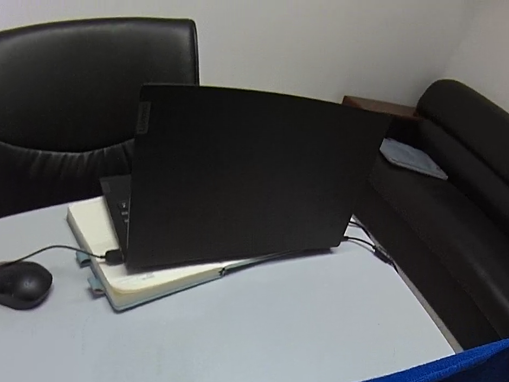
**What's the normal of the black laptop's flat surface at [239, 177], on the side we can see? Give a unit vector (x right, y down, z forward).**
x=0.43, y=0.51, z=-0.75

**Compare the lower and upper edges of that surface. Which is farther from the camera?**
Lower.

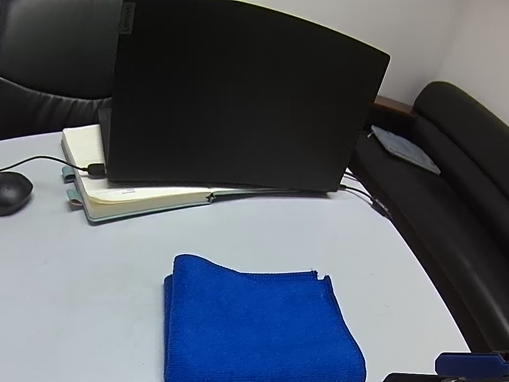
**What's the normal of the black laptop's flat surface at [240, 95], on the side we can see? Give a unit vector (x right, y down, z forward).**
x=0.37, y=0.56, z=-0.74

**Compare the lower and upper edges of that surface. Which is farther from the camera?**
Lower.

